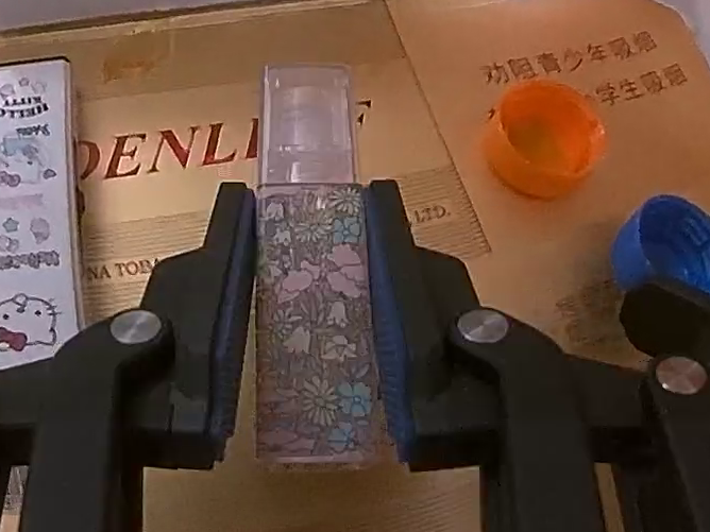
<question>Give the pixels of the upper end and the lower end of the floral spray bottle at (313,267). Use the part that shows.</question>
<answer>(307,63) and (320,469)</answer>
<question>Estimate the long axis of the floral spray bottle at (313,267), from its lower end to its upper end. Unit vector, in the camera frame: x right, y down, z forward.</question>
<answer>[-0.06, -0.96, 0.29]</answer>
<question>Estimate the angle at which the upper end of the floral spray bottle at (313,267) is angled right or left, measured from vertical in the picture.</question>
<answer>2 degrees left</answer>
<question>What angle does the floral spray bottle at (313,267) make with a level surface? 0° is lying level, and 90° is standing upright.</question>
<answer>1 degree</answer>
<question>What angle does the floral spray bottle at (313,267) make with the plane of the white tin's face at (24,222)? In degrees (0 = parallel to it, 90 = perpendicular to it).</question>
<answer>4 degrees</answer>
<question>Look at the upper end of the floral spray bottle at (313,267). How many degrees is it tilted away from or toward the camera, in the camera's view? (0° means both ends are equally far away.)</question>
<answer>19 degrees away</answer>
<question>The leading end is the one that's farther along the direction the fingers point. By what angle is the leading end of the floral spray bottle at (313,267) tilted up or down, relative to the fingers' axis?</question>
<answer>37 degrees up</answer>
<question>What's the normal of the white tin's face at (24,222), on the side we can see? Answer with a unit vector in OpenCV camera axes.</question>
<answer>[0.18, -0.36, -0.92]</answer>
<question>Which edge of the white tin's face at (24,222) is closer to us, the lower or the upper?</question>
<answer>Lower</answer>
